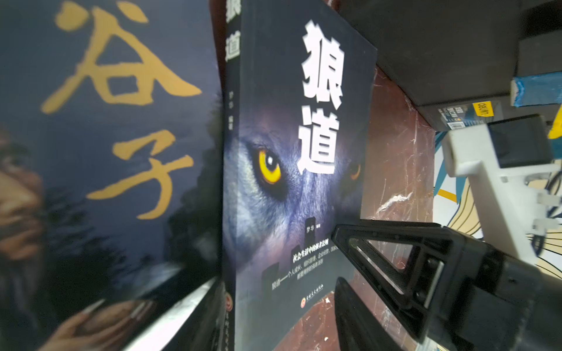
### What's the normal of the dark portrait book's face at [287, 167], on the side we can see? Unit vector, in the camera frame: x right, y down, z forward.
(0.71, 0.09, -0.70)

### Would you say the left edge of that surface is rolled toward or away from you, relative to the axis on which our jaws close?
toward me

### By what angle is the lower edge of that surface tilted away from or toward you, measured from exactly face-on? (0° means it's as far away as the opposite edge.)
away from me by 6 deg

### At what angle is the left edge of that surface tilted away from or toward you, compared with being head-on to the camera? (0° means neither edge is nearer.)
toward me by 48 deg

